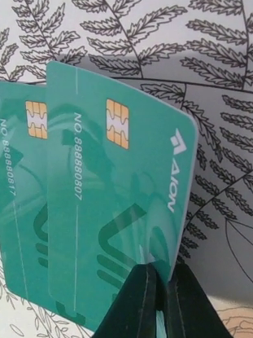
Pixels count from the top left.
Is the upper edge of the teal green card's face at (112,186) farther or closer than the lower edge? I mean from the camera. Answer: closer
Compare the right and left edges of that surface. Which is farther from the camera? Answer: left
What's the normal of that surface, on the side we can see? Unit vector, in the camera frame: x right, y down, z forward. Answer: (-0.57, 0.33, -0.75)
